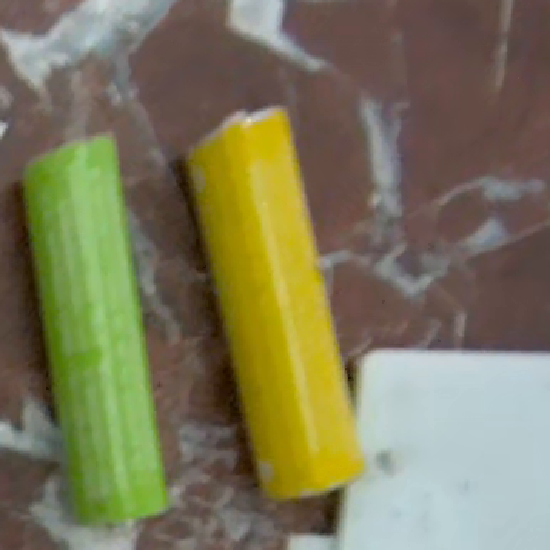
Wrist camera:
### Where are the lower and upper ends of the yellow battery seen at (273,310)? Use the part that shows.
(318,496) and (228,119)

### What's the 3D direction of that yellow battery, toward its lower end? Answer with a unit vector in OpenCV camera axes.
x=0.29, y=0.96, z=-0.02

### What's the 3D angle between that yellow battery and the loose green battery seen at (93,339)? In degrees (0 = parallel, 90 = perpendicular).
6 degrees

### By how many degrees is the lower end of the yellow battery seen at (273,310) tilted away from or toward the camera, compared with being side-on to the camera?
0 degrees

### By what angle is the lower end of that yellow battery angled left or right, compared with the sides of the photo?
13 degrees right

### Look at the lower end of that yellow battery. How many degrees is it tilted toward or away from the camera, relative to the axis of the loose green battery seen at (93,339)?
3 degrees away from the camera

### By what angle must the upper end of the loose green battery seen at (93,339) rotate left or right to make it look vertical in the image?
turn it 8 degrees right

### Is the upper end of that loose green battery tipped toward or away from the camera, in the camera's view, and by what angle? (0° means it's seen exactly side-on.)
4 degrees away from the camera

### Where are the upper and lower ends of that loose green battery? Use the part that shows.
(64,144) and (121,524)

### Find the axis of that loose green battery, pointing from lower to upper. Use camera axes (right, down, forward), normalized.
x=-0.21, y=-0.98, z=0.08

